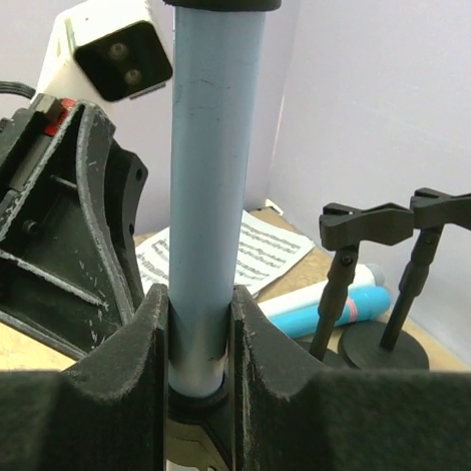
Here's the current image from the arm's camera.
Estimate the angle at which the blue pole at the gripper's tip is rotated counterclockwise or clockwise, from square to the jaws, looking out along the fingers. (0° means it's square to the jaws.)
2° clockwise

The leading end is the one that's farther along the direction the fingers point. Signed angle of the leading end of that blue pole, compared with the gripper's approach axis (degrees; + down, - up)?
-71

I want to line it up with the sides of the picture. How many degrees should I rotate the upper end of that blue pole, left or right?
turn it 3° left

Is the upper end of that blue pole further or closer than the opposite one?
closer

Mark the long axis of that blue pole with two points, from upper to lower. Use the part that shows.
(217, 9) and (199, 396)

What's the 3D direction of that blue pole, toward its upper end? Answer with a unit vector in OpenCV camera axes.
x=0.07, y=-0.86, z=-0.50

